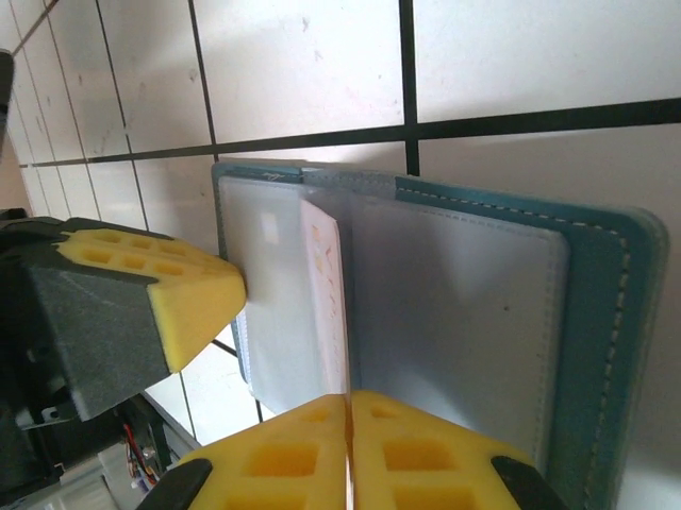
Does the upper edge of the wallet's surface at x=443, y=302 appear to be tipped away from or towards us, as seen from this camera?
towards

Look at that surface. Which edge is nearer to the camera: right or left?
right

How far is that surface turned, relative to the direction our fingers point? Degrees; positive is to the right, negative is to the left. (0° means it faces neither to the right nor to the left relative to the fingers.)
-45

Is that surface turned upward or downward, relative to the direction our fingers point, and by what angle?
up by 9 degrees

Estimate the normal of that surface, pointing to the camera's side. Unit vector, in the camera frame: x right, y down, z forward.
(-0.71, 0.22, -0.67)

